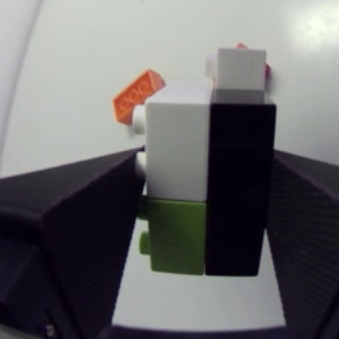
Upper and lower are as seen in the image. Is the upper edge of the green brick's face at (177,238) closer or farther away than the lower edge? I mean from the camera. closer
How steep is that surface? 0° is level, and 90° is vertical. 42 degrees
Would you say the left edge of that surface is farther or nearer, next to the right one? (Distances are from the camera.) farther
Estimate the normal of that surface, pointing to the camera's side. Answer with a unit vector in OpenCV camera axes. [-0.17, 0.40, -0.90]
